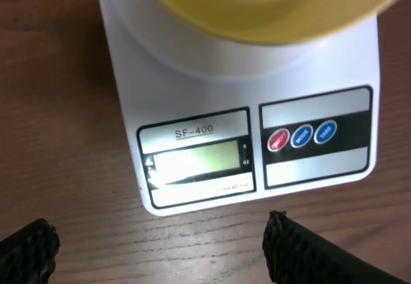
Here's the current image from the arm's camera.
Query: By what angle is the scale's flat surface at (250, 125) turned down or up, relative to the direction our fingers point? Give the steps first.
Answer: Normal (right, down, forward): (0.19, 0.25, -0.95)
Fingers: (-0.15, -0.44, 0.89)
Result: up by 12°
